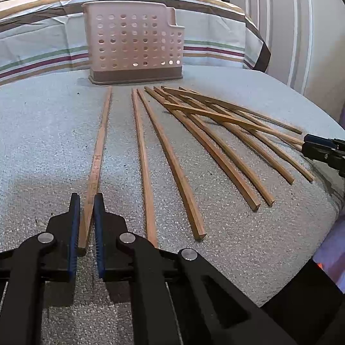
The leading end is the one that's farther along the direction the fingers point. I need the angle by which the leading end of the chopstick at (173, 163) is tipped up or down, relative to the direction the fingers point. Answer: Up by 22 degrees
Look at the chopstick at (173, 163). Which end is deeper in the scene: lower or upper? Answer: Upper
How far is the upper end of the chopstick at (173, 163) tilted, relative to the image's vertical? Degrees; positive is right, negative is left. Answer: -23
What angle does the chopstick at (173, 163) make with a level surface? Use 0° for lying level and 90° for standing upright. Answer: 0 degrees
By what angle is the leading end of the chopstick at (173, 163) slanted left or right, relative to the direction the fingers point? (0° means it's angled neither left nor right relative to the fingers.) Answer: Right by 3 degrees
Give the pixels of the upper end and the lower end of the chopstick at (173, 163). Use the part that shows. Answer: (137, 89) and (201, 239)
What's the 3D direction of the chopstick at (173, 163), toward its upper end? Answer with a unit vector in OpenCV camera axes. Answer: [-0.28, -0.69, 0.67]
